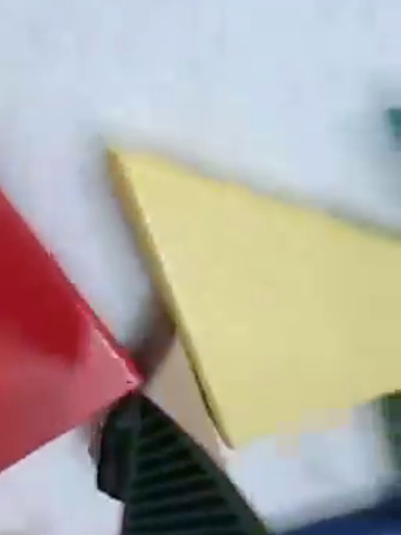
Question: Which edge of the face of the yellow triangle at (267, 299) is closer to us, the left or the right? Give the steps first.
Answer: Normal (right, down, forward): [0.35, 0.32, -0.88]
Result: left

